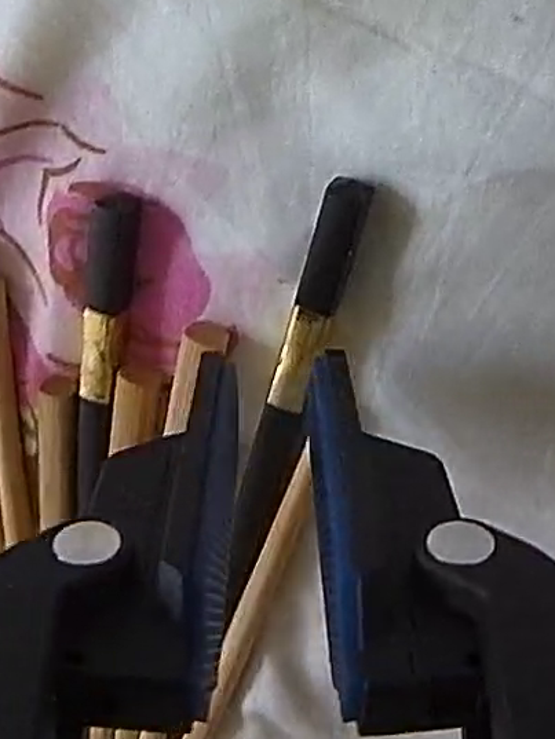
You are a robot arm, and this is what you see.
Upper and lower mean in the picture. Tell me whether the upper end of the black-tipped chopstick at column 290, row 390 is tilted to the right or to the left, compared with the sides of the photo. Right.
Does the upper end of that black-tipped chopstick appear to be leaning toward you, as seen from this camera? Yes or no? Yes.
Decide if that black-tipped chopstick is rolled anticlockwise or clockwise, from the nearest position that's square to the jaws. Clockwise.
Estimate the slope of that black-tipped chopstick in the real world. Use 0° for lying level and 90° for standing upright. 0 degrees.
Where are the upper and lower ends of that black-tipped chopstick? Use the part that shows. column 350, row 177 and column 227, row 600
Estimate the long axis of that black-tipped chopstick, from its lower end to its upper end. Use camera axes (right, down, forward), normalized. (0.21, -0.78, -0.59)
